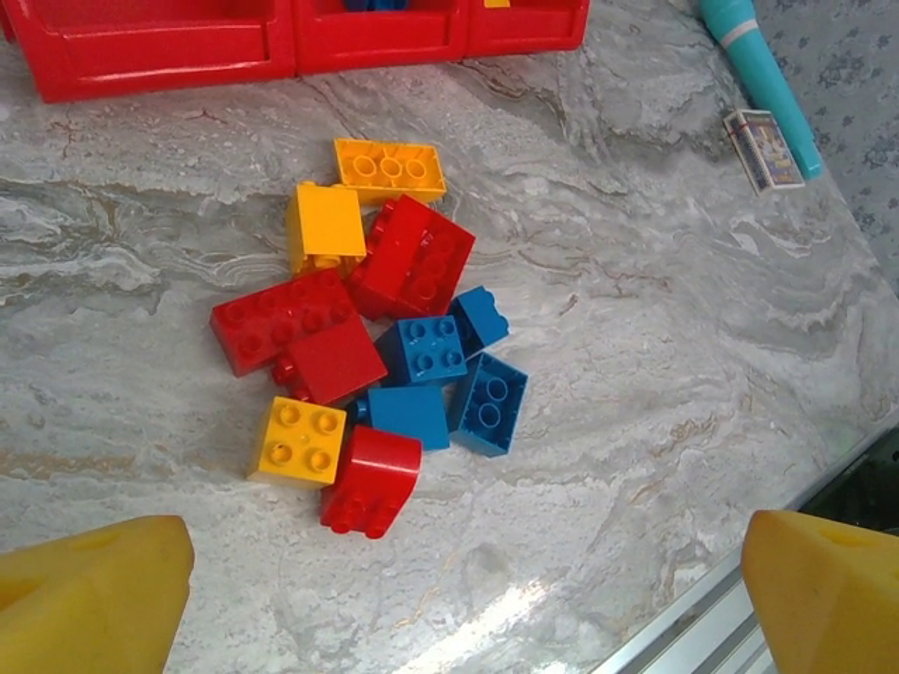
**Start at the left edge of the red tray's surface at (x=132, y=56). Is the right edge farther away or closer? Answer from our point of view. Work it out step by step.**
Normal (right, down, forward): x=0.65, y=0.53, z=-0.55
Result: farther away

